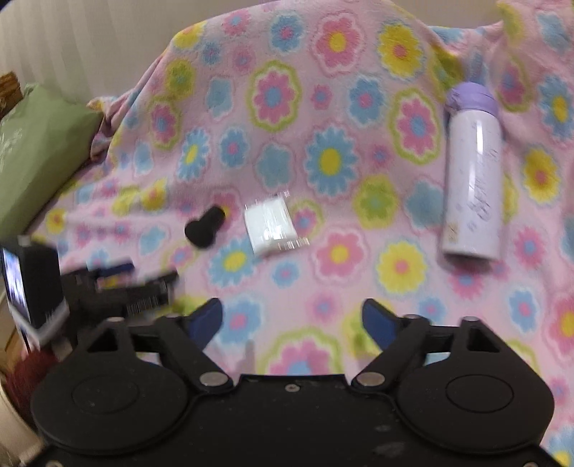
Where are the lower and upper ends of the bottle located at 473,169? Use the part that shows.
465,257 and 469,82
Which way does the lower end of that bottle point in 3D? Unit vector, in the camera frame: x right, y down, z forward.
(-0.21, 0.98, -0.04)
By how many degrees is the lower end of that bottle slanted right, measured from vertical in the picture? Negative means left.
-1
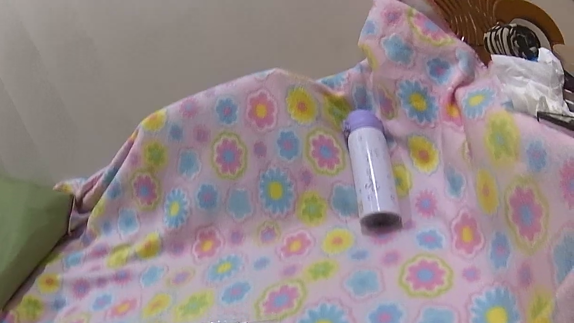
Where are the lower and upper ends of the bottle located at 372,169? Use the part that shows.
381,230 and 359,109
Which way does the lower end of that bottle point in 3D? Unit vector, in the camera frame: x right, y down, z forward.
(0.03, 0.82, -0.57)
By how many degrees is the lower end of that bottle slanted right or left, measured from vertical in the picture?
Right by 10 degrees
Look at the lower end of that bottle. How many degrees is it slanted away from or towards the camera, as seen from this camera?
Towards the camera by 34 degrees
